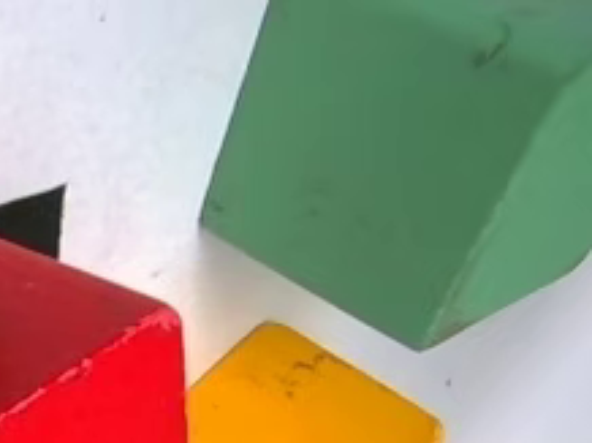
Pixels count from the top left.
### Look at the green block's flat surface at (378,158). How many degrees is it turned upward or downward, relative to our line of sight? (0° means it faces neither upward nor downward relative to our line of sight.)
16 degrees down

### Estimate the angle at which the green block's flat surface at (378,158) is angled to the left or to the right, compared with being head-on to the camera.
30 degrees left

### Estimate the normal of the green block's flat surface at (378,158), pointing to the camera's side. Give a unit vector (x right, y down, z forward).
[-0.52, 0.28, -0.80]

